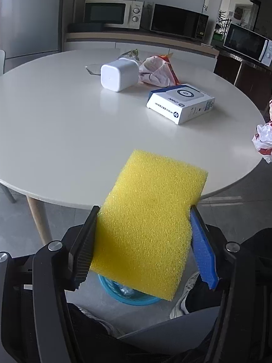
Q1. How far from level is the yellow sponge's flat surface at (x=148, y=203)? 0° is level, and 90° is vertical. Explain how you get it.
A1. Normal (right, down, forward): x=0.01, y=-0.56, z=-0.83
Up: x=0.10, y=-0.64, z=-0.76
Result: 8°

